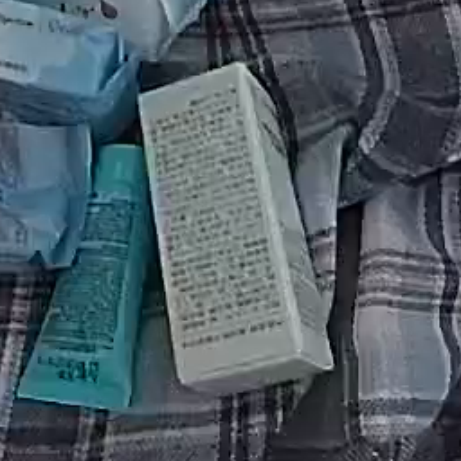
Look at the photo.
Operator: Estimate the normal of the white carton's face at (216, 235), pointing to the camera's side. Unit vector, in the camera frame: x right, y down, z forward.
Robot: (-0.33, -0.29, -0.90)
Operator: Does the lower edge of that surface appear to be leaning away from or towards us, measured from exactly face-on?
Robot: towards us
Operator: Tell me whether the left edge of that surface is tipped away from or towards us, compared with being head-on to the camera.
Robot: away from us
